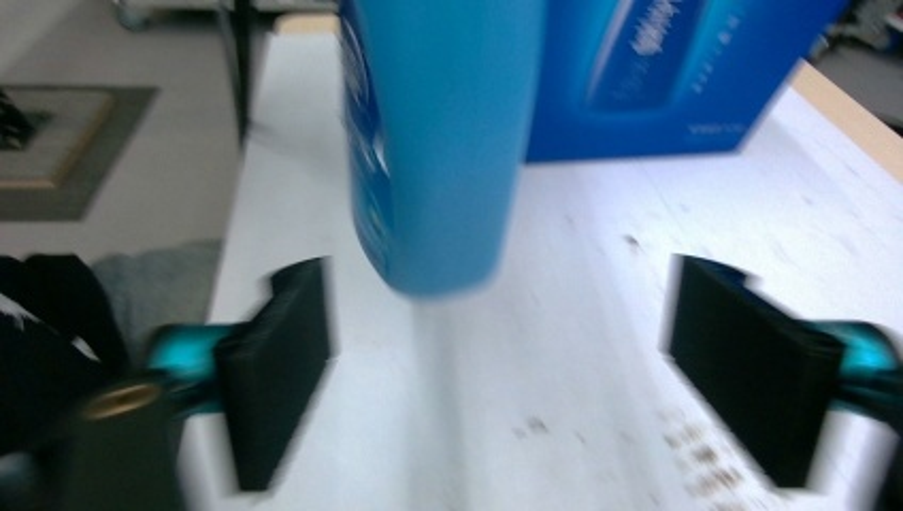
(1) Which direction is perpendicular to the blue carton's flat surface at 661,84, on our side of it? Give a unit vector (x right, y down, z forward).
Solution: (0.14, 0.78, -0.60)
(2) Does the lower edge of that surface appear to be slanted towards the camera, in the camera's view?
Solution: nope
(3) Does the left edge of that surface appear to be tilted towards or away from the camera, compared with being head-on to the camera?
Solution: towards
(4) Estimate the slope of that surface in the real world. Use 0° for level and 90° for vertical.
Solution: 88°
